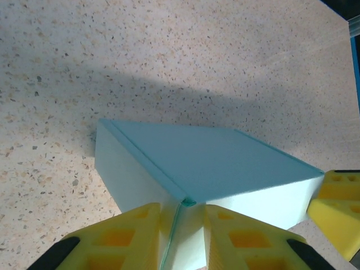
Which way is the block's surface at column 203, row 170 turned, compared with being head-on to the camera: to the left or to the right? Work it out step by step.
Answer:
Normal (right, down, forward): (0.25, -0.93, -0.28)
Result: Right
